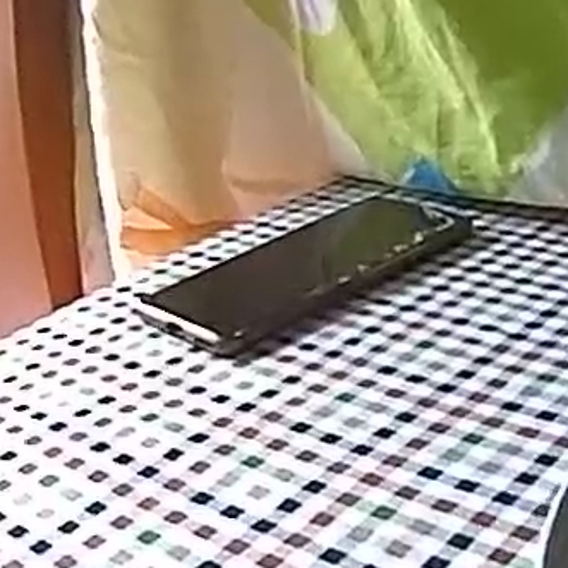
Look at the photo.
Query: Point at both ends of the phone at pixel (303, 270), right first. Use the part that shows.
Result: (463, 204) and (147, 340)
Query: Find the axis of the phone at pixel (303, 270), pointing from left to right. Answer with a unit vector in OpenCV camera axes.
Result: (0.81, -0.33, 0.48)
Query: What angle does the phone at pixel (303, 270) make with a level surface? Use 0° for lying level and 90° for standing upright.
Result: 1 degree
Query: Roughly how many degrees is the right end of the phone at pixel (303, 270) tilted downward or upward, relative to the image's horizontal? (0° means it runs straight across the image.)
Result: Up by 23 degrees
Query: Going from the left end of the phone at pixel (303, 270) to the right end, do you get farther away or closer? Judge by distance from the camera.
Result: Farther away
